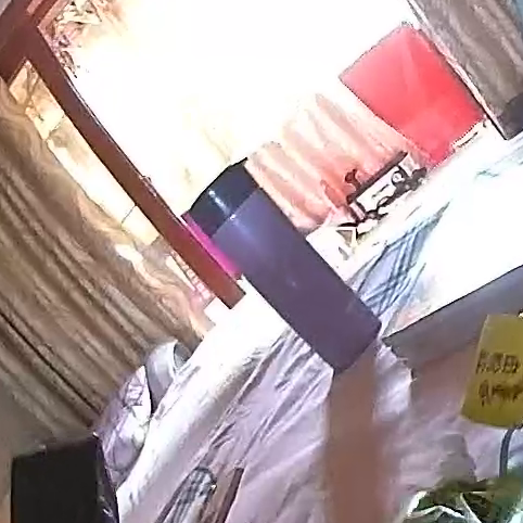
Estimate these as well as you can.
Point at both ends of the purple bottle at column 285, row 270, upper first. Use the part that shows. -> column 212, row 183 and column 362, row 355
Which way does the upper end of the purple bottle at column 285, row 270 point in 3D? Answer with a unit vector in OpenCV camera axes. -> (-0.69, -0.73, -0.01)
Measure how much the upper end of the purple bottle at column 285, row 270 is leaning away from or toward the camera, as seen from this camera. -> Toward by 3 degrees.
